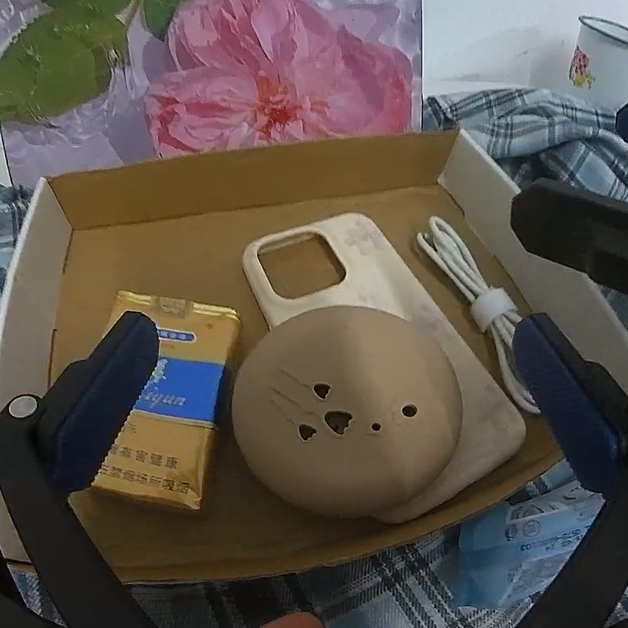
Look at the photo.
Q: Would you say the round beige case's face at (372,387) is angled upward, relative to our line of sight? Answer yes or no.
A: yes
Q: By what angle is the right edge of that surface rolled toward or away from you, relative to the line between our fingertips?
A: away from me by 5 degrees
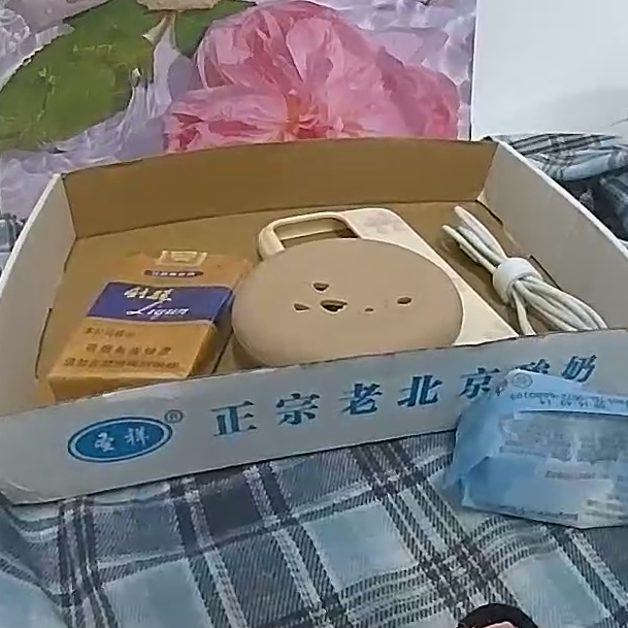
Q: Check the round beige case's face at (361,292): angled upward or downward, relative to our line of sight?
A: upward
